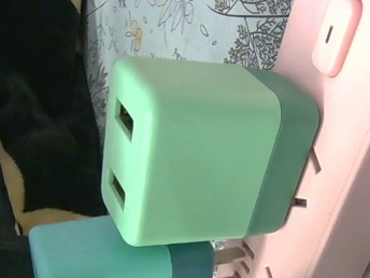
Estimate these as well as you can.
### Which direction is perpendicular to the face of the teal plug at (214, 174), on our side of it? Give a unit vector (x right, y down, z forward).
x=0.32, y=0.44, z=-0.84

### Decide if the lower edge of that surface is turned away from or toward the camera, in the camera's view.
Away

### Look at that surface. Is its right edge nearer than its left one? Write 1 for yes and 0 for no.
0

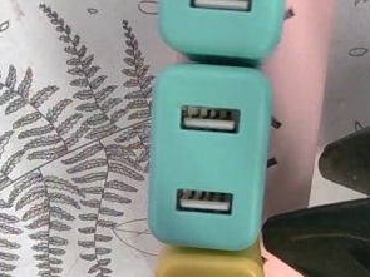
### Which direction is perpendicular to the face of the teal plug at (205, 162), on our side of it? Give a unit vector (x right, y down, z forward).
x=-0.10, y=0.13, z=-0.99

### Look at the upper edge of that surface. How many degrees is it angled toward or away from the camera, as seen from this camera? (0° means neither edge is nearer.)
Toward by 10°

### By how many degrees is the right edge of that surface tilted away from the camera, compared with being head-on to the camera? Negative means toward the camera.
-4

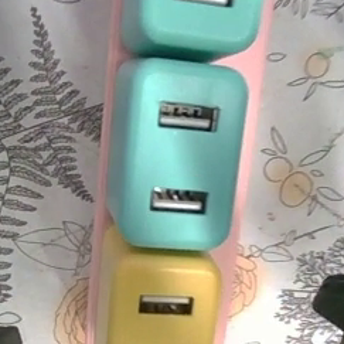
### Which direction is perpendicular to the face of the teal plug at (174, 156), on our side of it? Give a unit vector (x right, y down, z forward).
x=0.14, y=0.14, z=-0.98

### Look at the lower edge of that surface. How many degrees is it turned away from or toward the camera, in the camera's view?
Away by 7°

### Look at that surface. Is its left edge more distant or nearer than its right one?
Nearer

